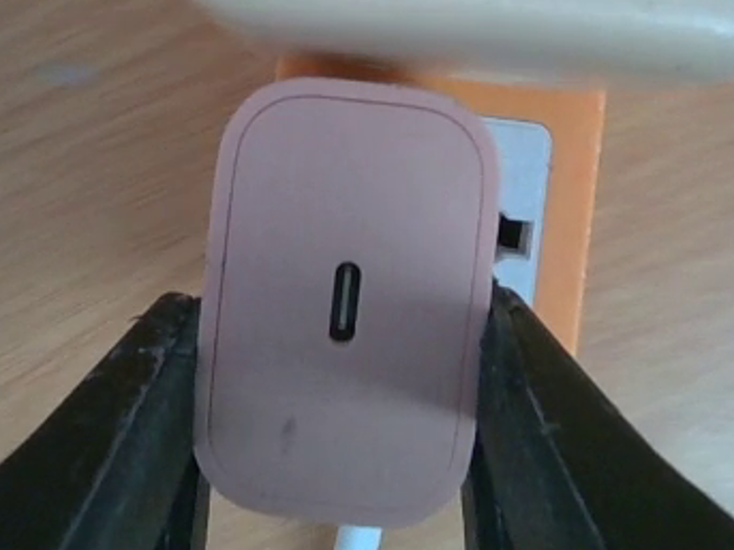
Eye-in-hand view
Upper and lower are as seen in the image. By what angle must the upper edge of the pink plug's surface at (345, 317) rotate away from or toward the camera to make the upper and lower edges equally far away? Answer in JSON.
{"turn": "away", "degrees": 16}
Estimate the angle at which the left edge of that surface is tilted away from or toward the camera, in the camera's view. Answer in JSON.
{"direction": "none", "degrees": 0}
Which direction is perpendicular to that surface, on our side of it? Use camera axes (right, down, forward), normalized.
x=0.03, y=0.23, z=-0.97
